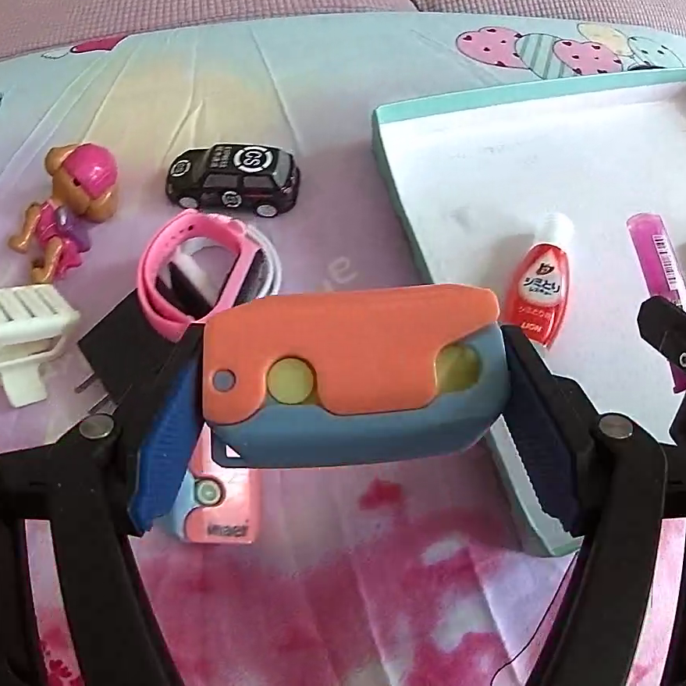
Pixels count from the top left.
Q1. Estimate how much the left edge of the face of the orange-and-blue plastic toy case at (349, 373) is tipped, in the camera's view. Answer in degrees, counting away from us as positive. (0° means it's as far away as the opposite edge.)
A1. -4

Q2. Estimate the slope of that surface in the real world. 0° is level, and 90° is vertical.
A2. 12 degrees.

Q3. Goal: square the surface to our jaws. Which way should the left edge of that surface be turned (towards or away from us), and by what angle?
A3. Turn it 3 degrees away from us.

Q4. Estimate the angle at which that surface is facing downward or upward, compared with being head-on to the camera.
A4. 6 degrees upward.

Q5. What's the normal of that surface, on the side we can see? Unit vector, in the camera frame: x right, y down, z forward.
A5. (0.05, -0.17, -0.98)

